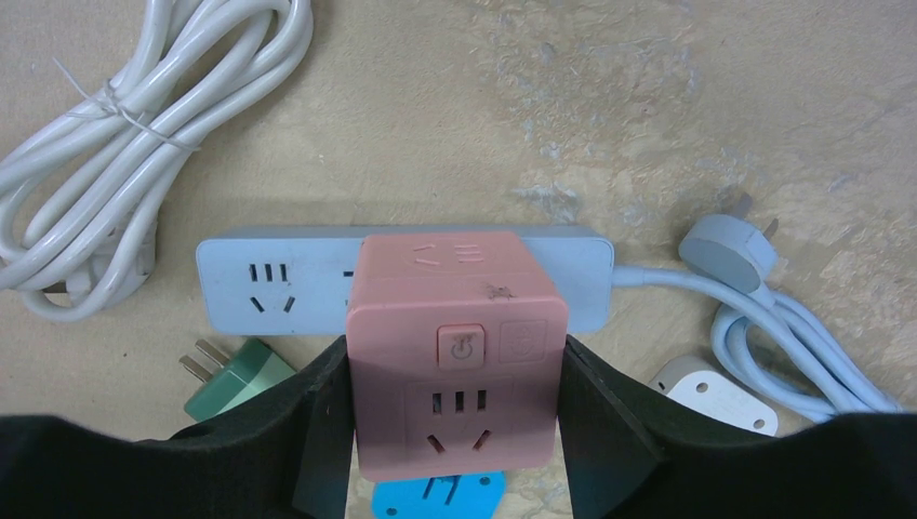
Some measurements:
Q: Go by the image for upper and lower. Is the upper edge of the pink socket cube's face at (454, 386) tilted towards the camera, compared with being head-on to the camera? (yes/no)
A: Yes
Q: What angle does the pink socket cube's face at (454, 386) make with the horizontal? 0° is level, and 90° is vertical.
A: 6°
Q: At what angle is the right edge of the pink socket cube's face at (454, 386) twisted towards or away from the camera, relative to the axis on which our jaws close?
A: Away by 7°
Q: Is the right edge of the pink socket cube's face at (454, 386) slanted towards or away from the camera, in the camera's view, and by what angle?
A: Away by 7°
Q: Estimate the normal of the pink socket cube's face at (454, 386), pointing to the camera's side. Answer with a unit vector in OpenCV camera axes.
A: [0.11, 0.33, -0.94]
